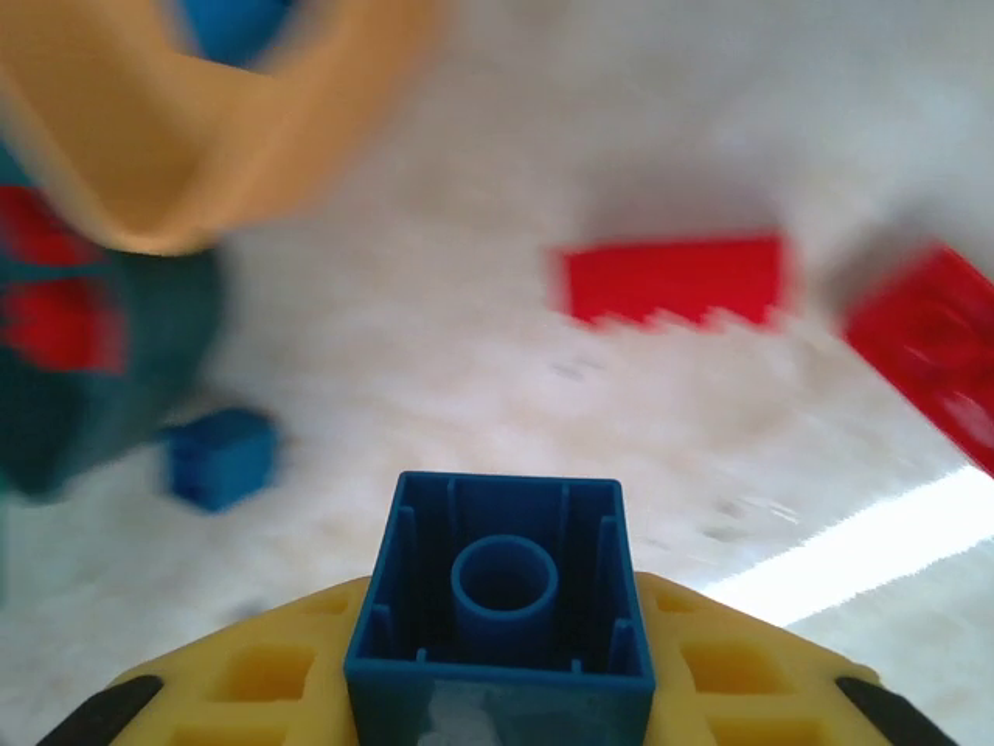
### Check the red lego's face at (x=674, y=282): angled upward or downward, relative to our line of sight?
Down

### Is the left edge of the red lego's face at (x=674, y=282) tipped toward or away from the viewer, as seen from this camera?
Away

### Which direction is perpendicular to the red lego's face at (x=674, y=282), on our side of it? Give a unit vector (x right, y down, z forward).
(-0.42, 0.32, -0.85)

